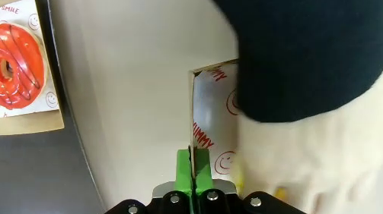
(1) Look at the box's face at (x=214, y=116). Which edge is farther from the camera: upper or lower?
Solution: lower
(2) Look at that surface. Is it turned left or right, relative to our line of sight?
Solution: right
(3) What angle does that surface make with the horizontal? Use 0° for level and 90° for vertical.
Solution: 29°
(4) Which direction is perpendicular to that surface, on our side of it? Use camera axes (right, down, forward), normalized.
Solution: (0.53, 0.29, -0.80)
